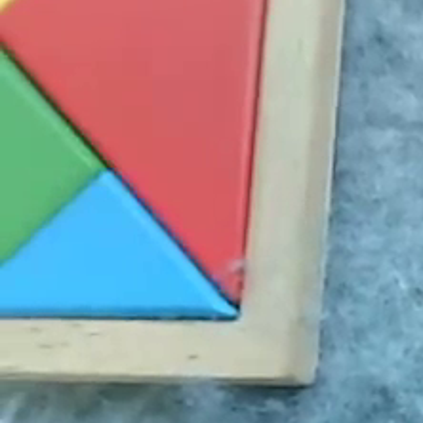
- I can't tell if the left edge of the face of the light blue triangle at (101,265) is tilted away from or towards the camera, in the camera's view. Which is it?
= Away from the camera
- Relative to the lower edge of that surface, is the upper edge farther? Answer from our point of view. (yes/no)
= Yes
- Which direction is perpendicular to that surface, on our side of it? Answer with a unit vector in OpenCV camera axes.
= (-0.48, -0.28, -0.83)
